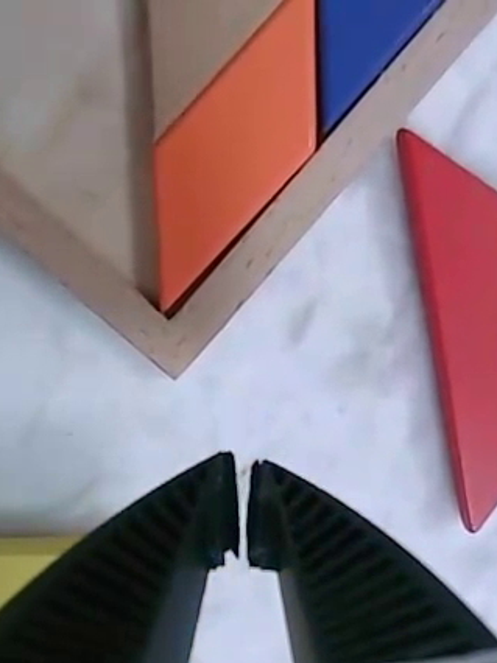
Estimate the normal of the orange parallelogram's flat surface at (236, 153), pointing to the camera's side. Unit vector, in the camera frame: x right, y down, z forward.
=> (0.00, 0.15, -0.99)
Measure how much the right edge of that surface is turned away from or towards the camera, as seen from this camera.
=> towards by 1°
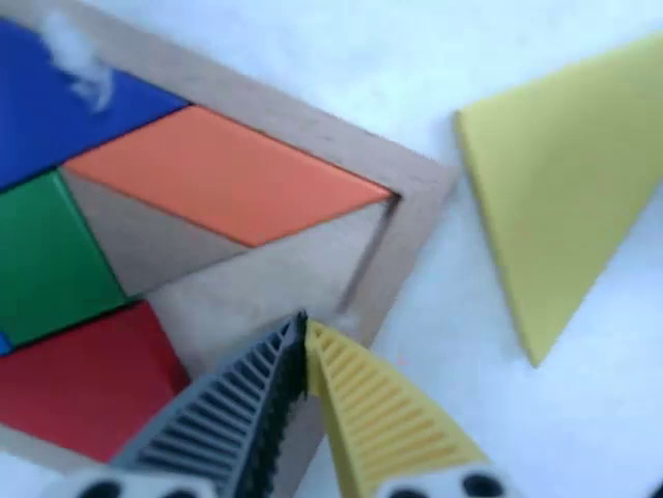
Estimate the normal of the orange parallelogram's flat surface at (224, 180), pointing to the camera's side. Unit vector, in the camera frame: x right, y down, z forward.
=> (0.00, 0.32, -0.95)
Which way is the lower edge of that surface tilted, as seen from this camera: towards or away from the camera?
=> away
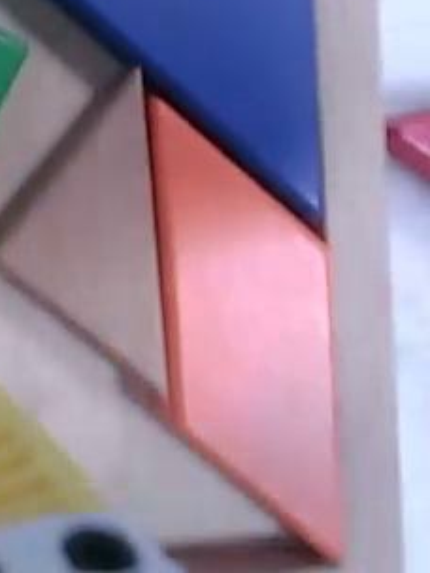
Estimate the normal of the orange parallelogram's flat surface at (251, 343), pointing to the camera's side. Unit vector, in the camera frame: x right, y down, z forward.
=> (0.46, 0.27, -0.85)
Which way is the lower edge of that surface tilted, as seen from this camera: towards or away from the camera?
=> away
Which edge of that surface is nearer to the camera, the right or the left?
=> left
